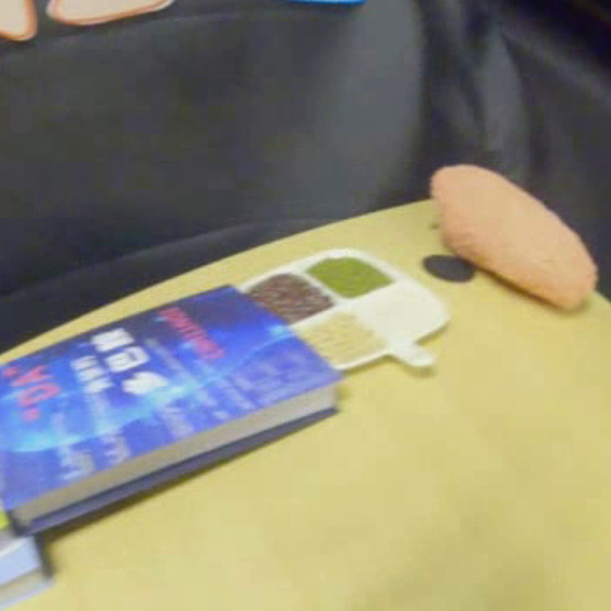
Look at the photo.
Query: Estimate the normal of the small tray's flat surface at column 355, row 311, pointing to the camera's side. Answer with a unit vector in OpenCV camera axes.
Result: [-0.08, -0.81, -0.58]
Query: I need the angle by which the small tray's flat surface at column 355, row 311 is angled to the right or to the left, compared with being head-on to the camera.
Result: 1° left
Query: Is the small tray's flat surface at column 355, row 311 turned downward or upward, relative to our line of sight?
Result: Up
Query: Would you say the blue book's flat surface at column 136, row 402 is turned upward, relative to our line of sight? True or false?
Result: True
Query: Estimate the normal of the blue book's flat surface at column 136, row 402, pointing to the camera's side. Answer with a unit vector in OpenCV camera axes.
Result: [-0.01, -0.85, -0.52]
